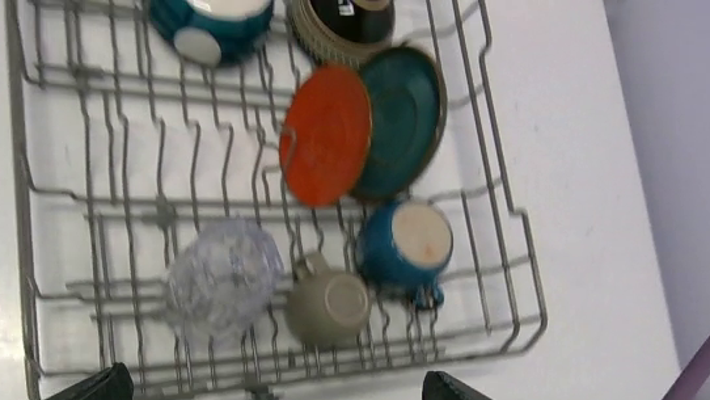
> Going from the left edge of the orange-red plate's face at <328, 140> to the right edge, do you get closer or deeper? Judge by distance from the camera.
closer
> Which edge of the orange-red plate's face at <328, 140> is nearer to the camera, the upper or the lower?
the lower edge
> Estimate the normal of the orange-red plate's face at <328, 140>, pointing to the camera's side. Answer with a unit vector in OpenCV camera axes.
[-0.69, -0.13, -0.71]
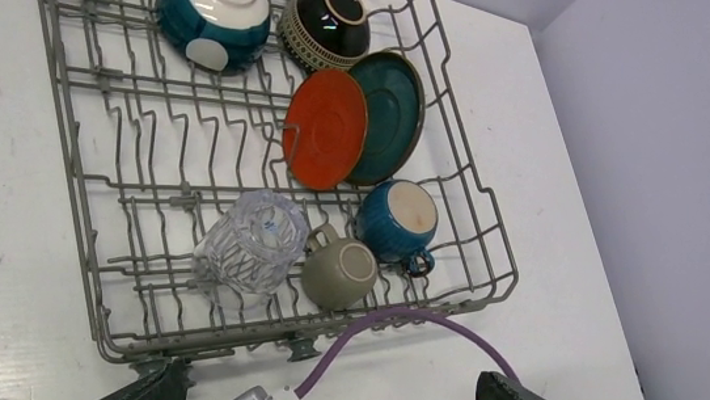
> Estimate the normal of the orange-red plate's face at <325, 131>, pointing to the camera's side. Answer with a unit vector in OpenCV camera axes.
[-0.64, -0.13, -0.76]
